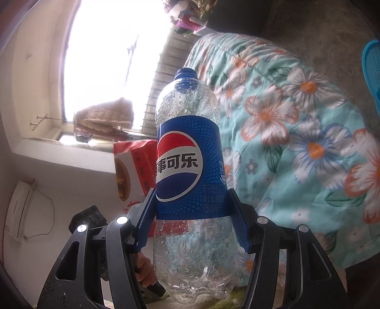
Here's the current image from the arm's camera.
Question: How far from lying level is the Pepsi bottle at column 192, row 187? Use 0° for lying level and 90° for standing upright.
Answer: 2 degrees

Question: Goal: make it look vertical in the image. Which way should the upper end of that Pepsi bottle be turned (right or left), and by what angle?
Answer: turn it right by 4 degrees

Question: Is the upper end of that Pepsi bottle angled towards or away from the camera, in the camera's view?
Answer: away from the camera

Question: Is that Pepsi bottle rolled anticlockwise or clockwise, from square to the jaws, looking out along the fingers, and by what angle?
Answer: anticlockwise by 5 degrees

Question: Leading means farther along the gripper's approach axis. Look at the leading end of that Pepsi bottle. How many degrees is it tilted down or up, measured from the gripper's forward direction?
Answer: up by 54 degrees

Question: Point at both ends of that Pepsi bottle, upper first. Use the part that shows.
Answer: column 184, row 68 and column 201, row 303

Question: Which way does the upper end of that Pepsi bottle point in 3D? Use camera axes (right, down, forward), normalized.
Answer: (-0.06, -0.92, 0.37)

